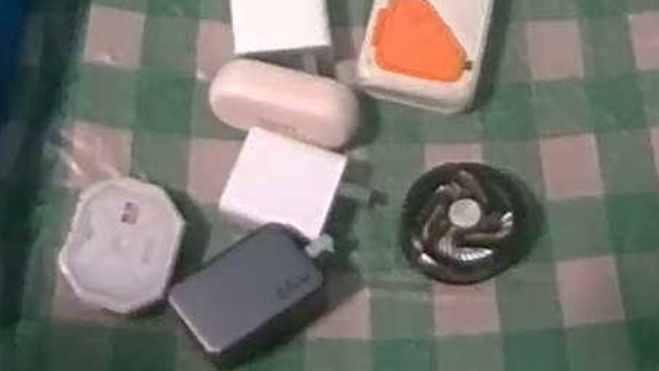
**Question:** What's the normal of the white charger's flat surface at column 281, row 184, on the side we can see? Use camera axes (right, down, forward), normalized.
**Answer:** (0.03, -0.29, -0.96)

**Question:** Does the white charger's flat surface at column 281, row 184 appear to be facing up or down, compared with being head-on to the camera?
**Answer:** Up

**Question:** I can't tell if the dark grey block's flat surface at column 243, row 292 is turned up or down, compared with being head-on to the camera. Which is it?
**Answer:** Up

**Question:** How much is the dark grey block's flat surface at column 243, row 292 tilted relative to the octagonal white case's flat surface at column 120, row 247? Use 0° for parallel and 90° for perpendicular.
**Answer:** 9°

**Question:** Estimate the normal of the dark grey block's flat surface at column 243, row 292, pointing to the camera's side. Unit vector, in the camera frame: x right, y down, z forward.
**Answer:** (0.00, -0.39, -0.92)

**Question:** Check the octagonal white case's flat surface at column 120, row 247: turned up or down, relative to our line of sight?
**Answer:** Up

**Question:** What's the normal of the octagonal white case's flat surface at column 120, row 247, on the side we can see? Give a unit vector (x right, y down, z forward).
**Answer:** (0.14, -0.31, -0.94)

